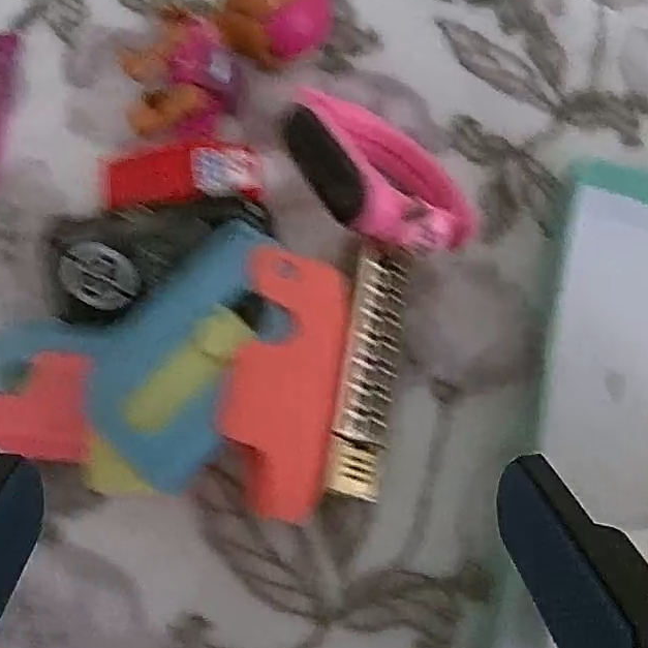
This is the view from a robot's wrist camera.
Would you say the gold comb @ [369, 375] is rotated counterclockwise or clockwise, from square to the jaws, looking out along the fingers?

CW

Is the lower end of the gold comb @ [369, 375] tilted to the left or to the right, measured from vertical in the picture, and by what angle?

left by 9°

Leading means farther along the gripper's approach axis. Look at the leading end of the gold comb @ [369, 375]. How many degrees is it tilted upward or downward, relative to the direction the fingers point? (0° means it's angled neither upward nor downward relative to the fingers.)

up by 54°

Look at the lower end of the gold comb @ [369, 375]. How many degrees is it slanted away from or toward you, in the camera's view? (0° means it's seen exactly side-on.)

toward by 15°

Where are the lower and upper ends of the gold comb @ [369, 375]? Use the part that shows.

[349, 498] and [387, 251]

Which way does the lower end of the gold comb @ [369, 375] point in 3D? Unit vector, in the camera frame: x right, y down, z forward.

(-0.16, 0.94, -0.31)

